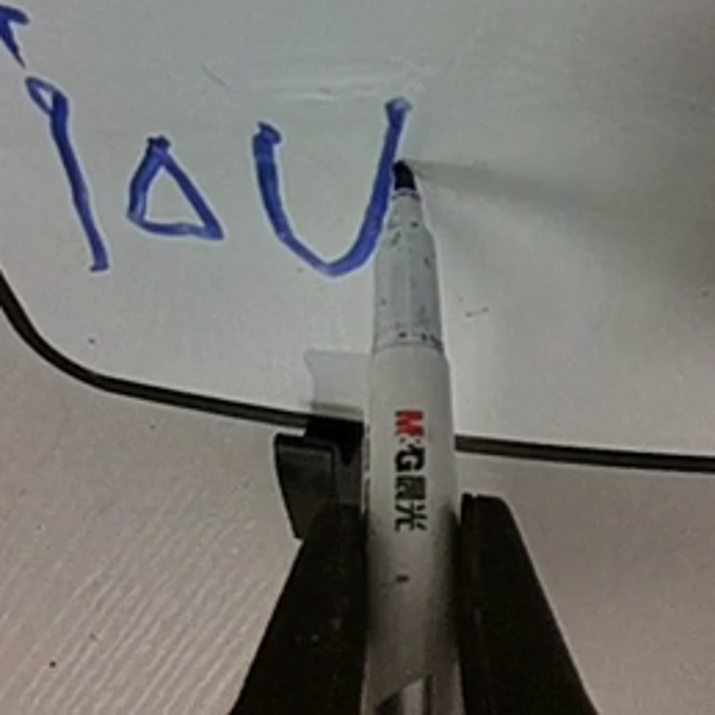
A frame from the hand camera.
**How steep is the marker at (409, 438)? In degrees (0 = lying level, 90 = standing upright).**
28°

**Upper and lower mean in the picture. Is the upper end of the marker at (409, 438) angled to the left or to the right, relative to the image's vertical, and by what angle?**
left by 1°

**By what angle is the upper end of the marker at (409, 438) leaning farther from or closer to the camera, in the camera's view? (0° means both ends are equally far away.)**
farther by 39°

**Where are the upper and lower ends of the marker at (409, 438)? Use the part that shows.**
(403, 164) and (417, 713)

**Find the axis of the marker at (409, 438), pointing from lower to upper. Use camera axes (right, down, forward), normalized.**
(0.02, -0.76, 0.65)

